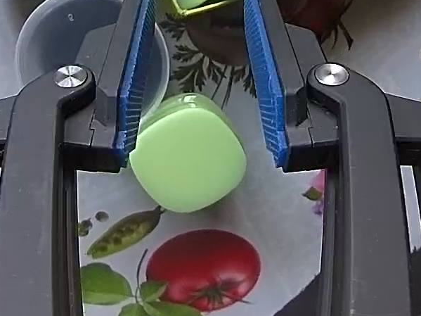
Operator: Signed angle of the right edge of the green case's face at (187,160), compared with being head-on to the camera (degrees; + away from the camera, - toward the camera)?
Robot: 4
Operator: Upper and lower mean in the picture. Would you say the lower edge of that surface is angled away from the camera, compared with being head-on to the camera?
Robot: yes
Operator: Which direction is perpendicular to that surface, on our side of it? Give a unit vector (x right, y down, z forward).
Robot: (0.12, 0.23, -0.96)
